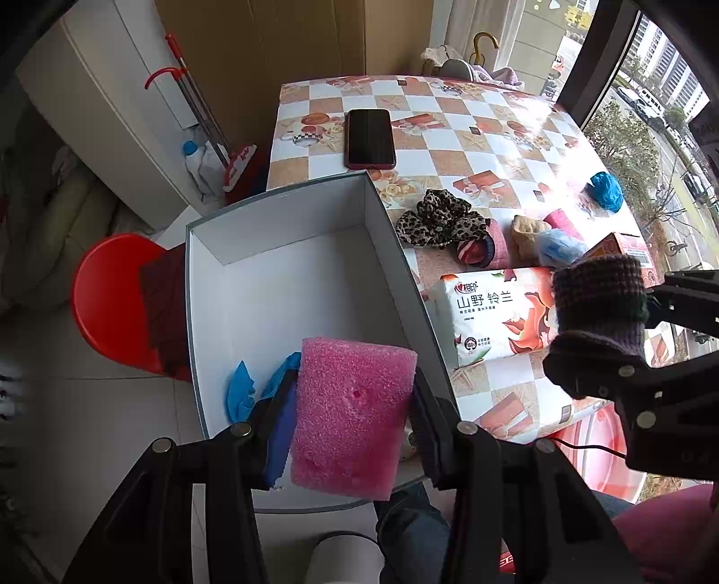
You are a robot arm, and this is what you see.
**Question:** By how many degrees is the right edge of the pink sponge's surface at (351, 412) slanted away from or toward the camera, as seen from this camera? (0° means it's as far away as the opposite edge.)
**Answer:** 3° toward

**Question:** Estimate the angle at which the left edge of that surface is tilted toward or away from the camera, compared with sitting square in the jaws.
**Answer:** 3° away

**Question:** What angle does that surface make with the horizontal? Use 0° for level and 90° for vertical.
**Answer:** 9°

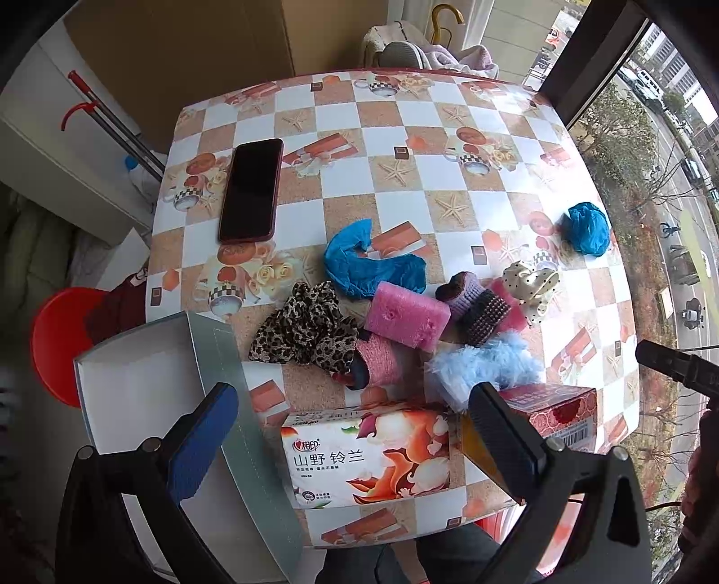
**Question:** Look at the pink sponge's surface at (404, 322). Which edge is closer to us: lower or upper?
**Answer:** upper

